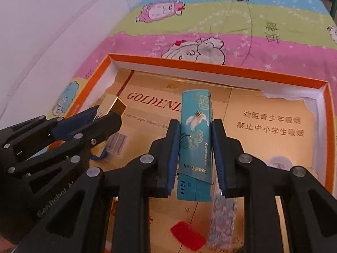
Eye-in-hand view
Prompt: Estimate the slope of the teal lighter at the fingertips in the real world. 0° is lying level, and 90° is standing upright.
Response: 7°

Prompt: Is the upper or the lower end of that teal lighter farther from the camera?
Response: upper

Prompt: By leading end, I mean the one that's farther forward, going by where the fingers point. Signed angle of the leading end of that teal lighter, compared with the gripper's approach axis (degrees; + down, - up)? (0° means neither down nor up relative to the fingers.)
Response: -40

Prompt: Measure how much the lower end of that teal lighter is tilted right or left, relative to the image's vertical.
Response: right by 2°

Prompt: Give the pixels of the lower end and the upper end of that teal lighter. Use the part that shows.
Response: (197, 201) and (194, 90)

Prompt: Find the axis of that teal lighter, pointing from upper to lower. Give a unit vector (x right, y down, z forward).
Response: x=-0.04, y=0.94, z=-0.33

